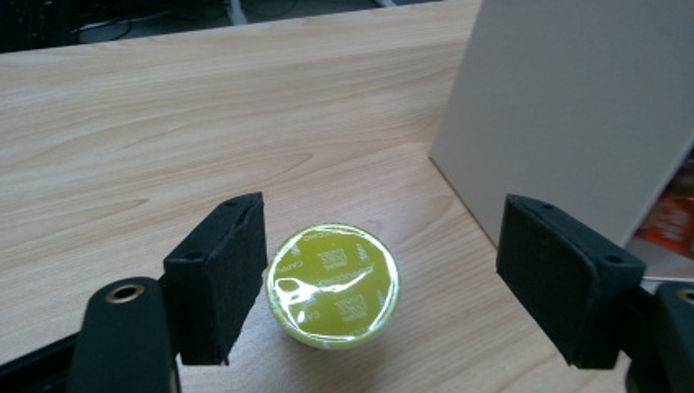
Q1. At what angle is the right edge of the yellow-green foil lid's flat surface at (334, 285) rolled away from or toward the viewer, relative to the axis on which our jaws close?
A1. Away by 6°

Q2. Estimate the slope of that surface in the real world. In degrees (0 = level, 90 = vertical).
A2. 1°

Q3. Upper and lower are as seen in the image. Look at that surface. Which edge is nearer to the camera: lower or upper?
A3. Lower

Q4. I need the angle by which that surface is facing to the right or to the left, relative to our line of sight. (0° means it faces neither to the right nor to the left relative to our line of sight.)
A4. Right by 5°

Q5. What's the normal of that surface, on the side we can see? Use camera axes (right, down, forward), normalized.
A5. x=0.10, y=-0.62, z=-0.78

